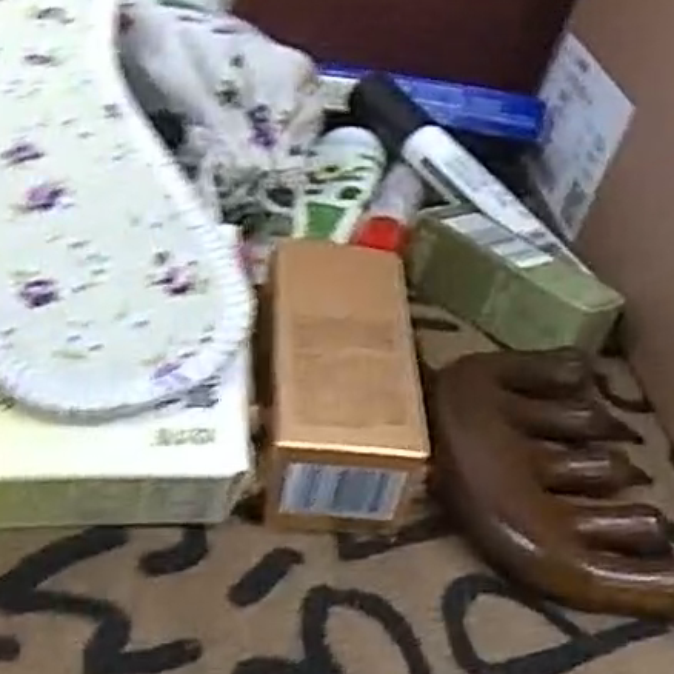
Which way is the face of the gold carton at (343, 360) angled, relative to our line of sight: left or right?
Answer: right
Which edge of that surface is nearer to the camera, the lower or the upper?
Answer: lower
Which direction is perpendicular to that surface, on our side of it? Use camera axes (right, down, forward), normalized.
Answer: (0.20, -0.80, -0.57)
